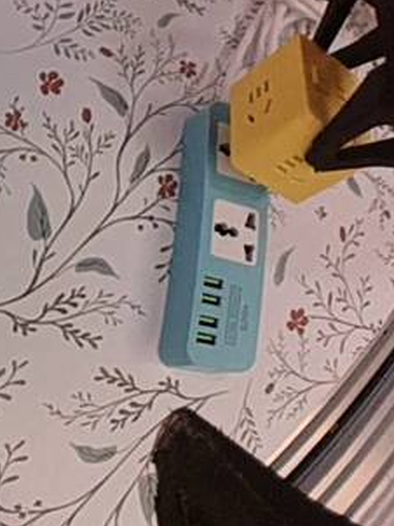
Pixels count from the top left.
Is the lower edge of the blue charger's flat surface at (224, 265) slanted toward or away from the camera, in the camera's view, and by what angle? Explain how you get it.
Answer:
Normal (right, down, forward): (0.53, -0.16, -0.84)
Result: Toward the camera by 11°
